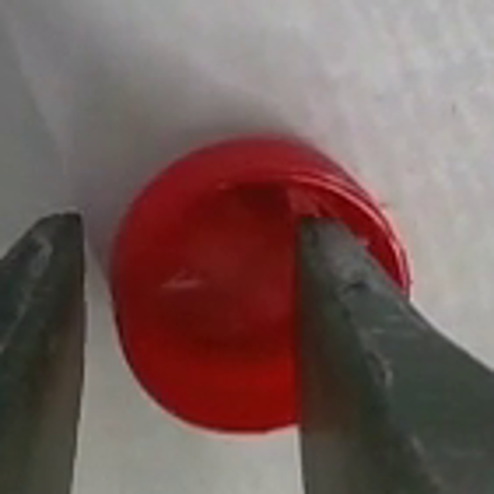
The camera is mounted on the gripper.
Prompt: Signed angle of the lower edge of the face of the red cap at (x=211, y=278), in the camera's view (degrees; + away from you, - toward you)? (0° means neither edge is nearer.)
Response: 25

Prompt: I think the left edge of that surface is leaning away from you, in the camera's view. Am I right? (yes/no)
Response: no

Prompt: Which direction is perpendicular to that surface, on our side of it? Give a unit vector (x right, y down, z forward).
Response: [0.27, 0.39, -0.88]

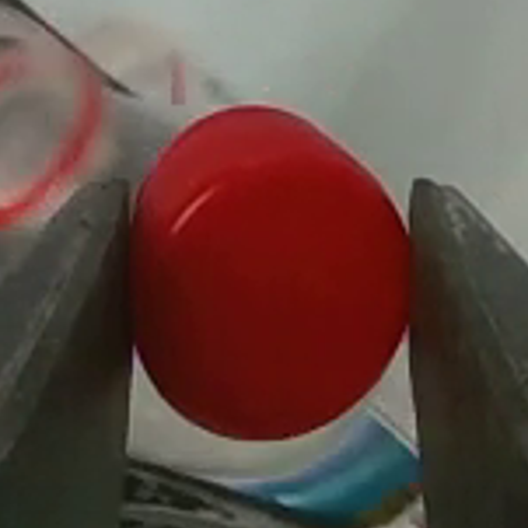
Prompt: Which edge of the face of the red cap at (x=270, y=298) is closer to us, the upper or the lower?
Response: the upper edge

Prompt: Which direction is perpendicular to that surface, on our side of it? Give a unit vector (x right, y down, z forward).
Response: [0.16, 0.27, -0.95]

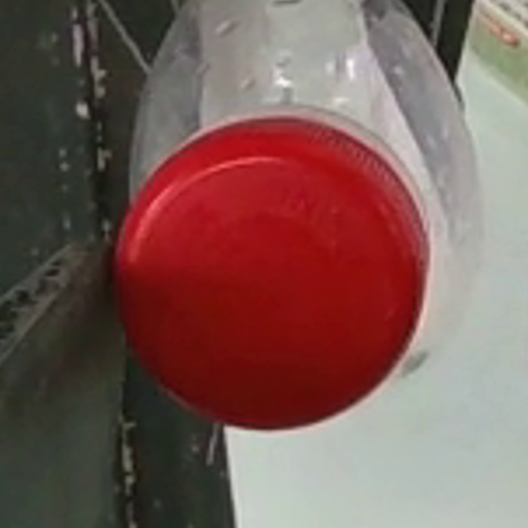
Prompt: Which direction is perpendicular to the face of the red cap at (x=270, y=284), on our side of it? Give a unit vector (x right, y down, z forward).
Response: [-0.12, 0.31, -0.94]

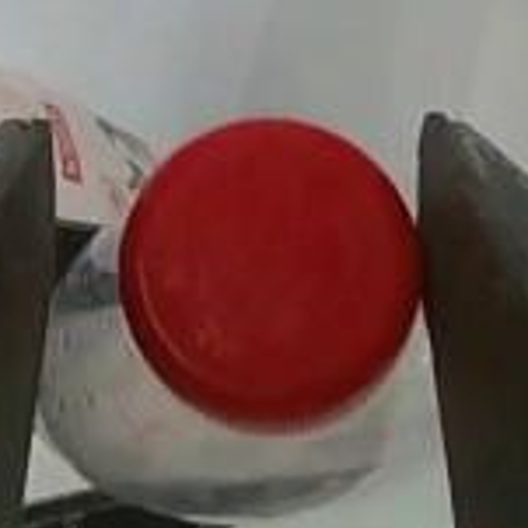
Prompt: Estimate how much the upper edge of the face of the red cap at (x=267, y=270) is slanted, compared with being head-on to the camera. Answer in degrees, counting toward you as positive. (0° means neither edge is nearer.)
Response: -8

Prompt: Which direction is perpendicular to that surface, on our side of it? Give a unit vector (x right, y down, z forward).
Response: [-0.01, -0.14, -0.99]

